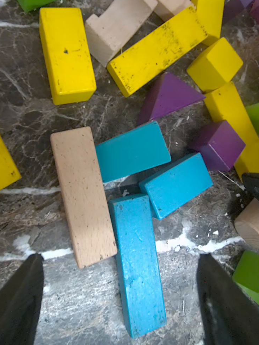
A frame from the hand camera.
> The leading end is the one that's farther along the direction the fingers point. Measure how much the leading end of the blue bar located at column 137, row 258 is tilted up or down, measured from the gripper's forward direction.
up by 59°
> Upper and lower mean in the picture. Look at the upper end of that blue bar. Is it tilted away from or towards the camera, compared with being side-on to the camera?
towards the camera
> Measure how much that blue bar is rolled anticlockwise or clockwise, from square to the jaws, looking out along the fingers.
anticlockwise by 9°
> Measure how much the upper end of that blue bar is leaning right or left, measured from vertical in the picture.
left by 7°
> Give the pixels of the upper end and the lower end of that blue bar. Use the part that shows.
column 129, row 195 and column 147, row 336
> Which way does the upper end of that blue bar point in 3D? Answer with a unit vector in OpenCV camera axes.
(-0.13, -0.99, -0.09)
